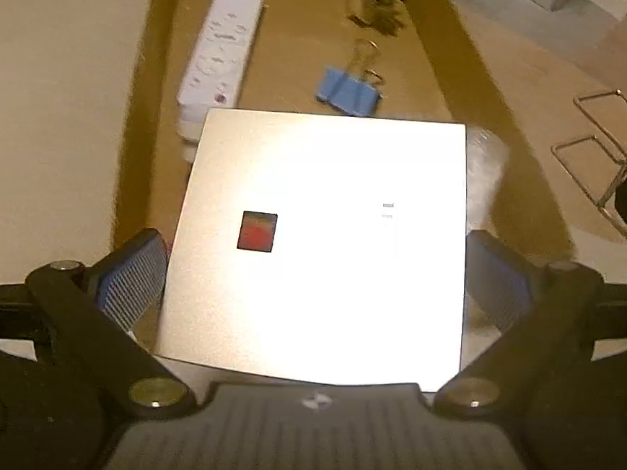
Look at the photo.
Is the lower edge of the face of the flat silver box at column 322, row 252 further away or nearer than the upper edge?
Nearer
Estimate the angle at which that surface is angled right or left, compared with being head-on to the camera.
Left by 4°
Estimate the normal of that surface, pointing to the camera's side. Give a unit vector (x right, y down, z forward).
[-0.07, -0.37, -0.93]
